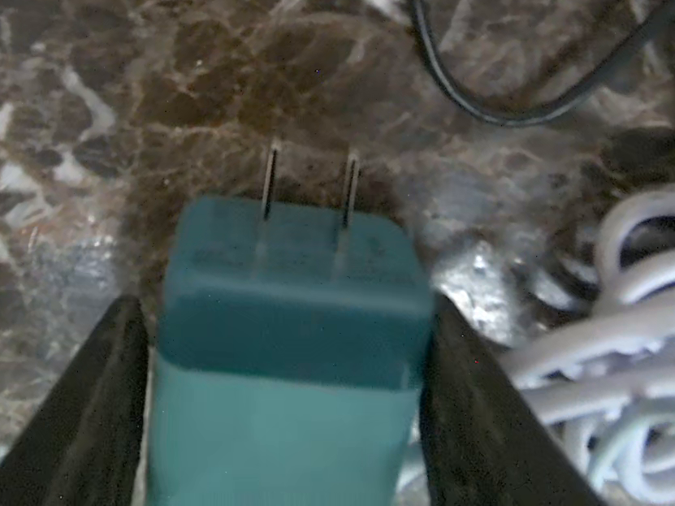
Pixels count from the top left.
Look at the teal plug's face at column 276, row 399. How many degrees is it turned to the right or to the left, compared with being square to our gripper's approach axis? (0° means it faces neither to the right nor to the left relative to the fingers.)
2° to the right
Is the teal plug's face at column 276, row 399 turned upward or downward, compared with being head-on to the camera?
downward
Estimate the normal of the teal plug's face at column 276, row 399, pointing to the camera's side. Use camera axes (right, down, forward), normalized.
x=0.14, y=0.46, z=-0.87
